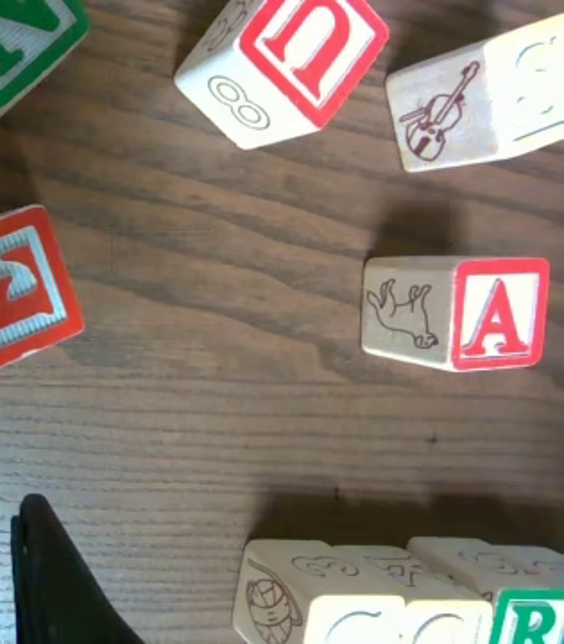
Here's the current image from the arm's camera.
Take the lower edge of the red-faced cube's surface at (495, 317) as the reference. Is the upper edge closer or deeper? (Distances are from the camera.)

Closer

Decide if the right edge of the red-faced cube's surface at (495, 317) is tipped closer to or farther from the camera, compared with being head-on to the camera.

Farther

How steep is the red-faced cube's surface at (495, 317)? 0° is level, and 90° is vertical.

1 degree

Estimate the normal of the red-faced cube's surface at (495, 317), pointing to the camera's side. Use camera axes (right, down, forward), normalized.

x=0.58, y=0.12, z=-0.80

